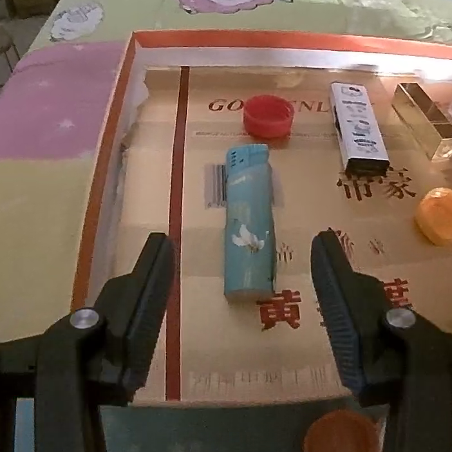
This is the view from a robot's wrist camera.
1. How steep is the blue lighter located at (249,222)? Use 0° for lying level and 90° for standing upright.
3 degrees.
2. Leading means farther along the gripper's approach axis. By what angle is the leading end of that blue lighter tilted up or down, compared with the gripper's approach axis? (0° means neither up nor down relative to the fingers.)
35 degrees up.
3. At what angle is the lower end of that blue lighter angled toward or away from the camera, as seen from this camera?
29 degrees toward the camera.
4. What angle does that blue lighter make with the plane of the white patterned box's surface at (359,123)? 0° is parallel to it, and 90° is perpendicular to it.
9 degrees.
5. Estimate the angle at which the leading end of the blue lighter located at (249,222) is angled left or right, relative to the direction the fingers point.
0 degrees.
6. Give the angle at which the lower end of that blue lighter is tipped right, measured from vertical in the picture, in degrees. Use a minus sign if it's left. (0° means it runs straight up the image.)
0
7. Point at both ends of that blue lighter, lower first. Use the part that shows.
(249,301) and (249,143)
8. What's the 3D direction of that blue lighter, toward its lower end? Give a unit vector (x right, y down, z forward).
[-0.03, 0.89, -0.46]
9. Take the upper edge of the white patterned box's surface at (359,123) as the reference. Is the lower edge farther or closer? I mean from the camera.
Closer.
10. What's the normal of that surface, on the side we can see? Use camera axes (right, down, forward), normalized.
[0.02, -0.60, -0.80]
